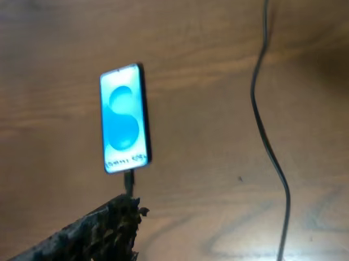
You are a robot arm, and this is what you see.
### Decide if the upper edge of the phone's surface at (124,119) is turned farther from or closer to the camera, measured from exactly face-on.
farther from the camera

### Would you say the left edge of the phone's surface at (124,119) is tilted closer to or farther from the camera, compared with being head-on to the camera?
farther from the camera

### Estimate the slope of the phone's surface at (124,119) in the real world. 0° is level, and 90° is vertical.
1°

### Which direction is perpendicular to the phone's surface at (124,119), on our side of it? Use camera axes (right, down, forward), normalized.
x=-0.50, y=-0.12, z=-0.86

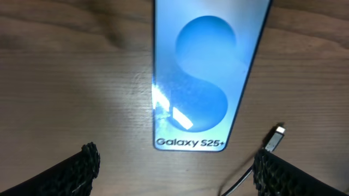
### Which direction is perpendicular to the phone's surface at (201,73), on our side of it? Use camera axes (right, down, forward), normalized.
x=0.03, y=0.54, z=-0.84

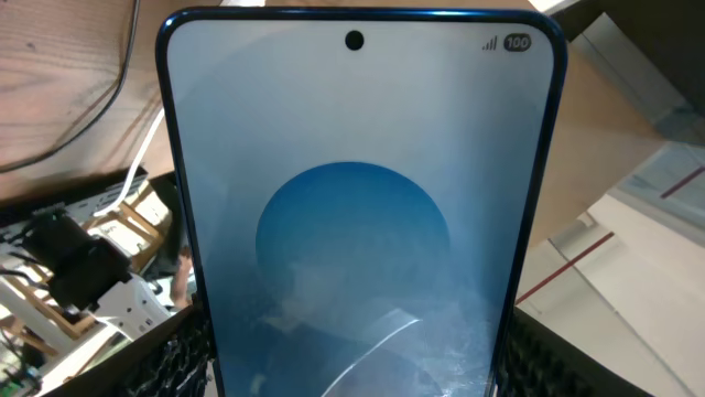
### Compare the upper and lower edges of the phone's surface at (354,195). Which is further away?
the lower edge

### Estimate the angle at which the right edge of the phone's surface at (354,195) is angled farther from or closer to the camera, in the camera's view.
closer to the camera by 4°

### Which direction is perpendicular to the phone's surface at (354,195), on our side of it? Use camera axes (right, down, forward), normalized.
x=-0.06, y=0.38, z=-0.92

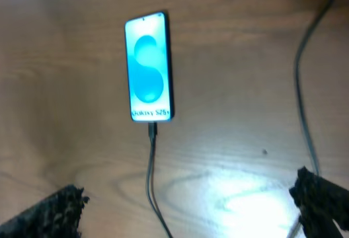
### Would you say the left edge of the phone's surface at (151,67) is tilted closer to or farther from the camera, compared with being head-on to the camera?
farther from the camera

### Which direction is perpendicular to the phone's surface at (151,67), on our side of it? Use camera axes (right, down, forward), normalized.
x=-0.45, y=0.11, z=-0.89

